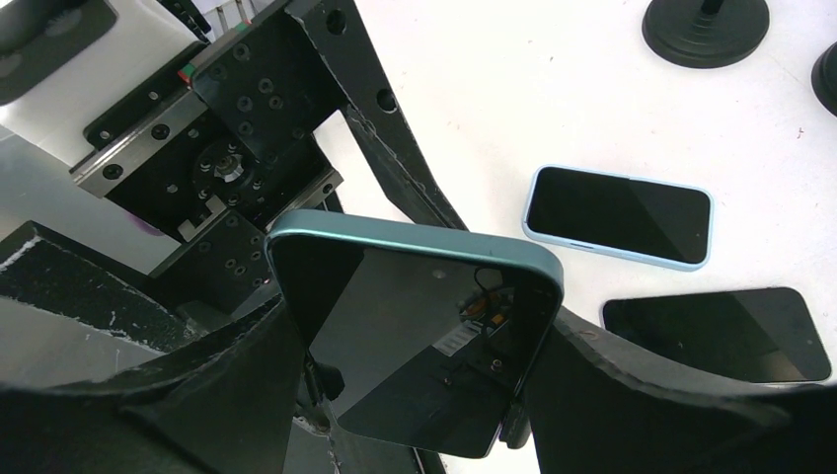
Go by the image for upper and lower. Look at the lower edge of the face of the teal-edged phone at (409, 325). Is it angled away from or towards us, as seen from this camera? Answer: Away
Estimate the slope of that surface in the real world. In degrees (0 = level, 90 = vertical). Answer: 63 deg
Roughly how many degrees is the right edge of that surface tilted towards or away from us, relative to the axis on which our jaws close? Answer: 8 deg towards
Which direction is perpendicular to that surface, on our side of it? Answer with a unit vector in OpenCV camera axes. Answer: x=-0.14, y=0.64, z=-0.75
